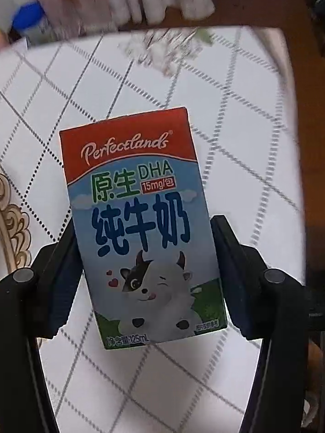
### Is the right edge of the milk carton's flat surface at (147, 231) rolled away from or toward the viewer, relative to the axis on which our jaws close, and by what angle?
2° toward

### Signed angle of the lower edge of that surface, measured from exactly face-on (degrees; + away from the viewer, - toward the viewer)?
6

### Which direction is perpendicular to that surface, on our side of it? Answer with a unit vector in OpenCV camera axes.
x=0.01, y=0.06, z=-1.00

